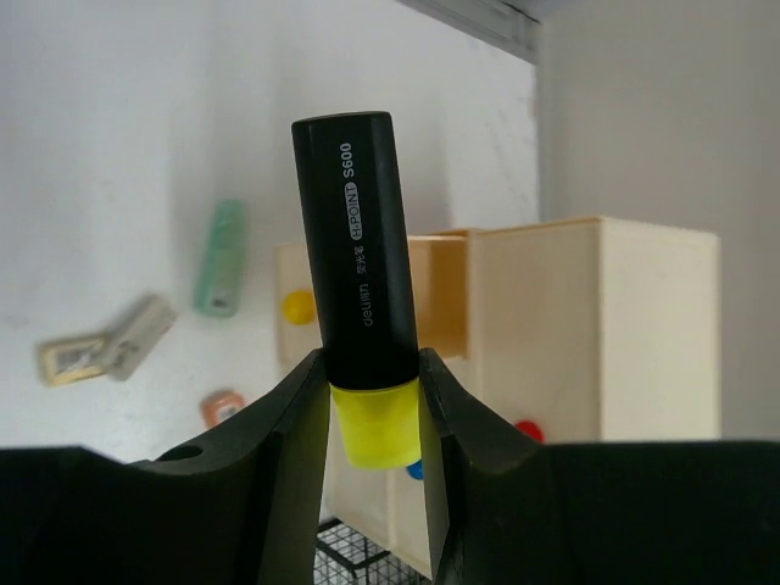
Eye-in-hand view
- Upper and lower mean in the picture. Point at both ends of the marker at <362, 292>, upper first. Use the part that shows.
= <336, 115> and <388, 468>
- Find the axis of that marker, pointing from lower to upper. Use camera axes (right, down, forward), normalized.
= x=-0.12, y=-0.93, z=-0.34
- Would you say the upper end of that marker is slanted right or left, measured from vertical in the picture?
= left
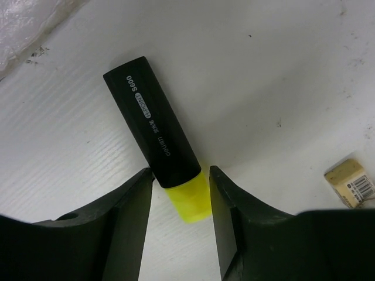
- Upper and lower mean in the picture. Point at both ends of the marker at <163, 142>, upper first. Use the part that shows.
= <124, 64> and <201, 219>
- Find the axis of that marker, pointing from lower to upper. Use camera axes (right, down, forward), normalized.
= x=-0.39, y=-0.86, z=-0.34
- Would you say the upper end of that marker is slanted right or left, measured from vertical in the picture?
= left
